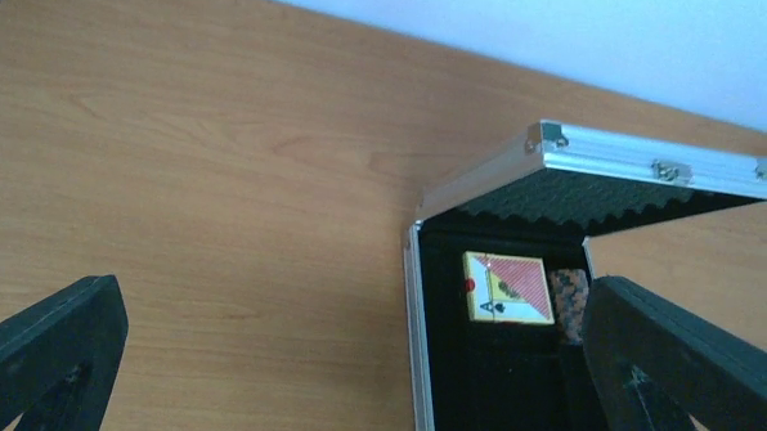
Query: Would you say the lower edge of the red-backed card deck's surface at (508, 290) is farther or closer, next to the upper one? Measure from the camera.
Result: closer
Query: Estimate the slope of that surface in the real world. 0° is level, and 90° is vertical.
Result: 1 degree
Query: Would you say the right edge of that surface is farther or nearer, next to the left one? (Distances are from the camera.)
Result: farther
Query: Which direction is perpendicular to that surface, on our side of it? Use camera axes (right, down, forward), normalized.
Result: [0.36, -0.35, -0.87]
